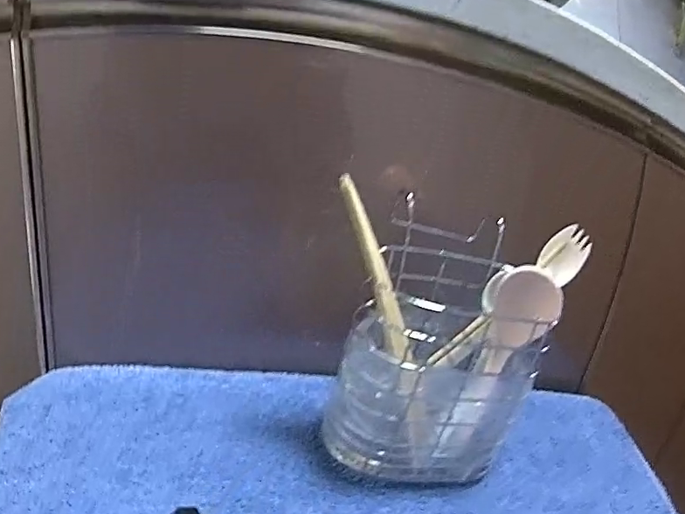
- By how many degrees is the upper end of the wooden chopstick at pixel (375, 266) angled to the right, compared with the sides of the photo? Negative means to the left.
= -18
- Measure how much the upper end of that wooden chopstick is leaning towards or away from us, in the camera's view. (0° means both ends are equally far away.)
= towards us by 14°
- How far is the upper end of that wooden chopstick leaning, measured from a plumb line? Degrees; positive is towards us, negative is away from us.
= -3
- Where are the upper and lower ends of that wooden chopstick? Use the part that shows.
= (341, 174) and (403, 360)
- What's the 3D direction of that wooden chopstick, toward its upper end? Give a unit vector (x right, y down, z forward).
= [-0.33, -0.92, -0.21]
